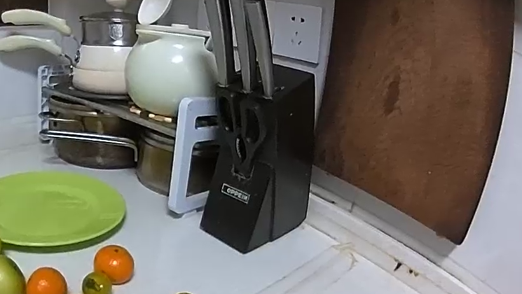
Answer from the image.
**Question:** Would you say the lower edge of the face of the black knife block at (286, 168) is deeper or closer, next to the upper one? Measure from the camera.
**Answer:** Deeper.

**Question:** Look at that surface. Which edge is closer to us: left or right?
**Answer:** The left edge.

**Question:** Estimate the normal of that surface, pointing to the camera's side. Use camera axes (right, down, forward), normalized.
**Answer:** [0.82, 0.29, -0.49]

